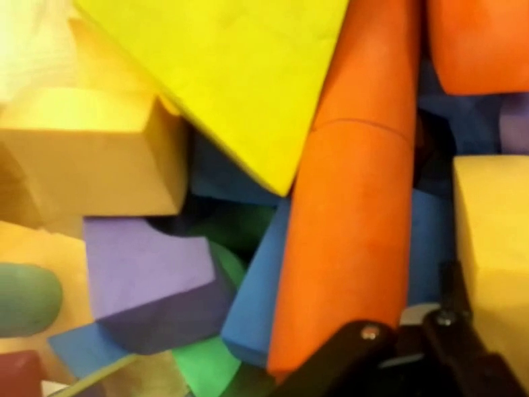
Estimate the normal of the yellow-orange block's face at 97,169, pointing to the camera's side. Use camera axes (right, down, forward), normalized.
[-0.07, 0.68, -0.73]
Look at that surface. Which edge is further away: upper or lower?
The lower edge
